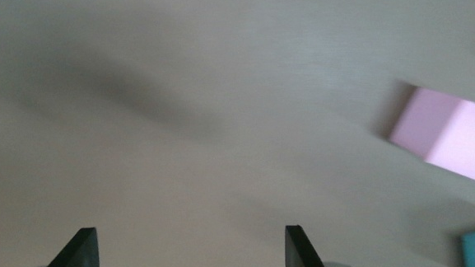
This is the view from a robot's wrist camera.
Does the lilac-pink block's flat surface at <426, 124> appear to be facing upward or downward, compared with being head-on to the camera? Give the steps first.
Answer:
Normal (right, down, forward): x=-0.91, y=-0.36, z=-0.22
Result: Up.
